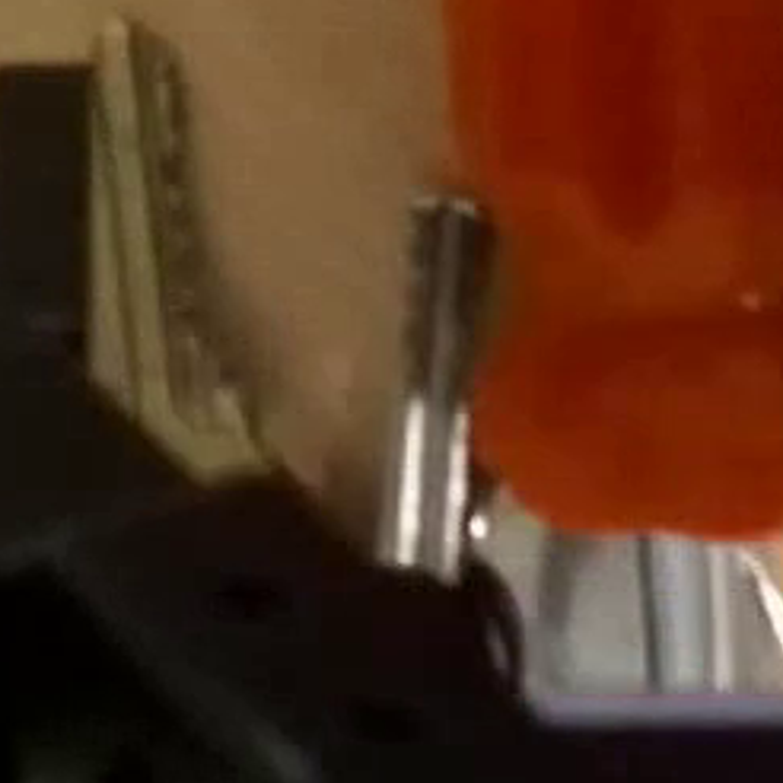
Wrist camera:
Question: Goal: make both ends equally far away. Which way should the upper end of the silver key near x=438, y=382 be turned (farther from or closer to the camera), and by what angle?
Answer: turn it 19° farther from the camera

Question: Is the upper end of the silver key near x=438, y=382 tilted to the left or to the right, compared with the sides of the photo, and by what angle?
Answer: 5° right

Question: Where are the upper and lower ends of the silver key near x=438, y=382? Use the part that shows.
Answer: x=454, y=192 and x=420, y=578

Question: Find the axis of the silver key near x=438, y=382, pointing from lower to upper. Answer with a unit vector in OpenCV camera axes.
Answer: [0.09, -0.94, -0.32]

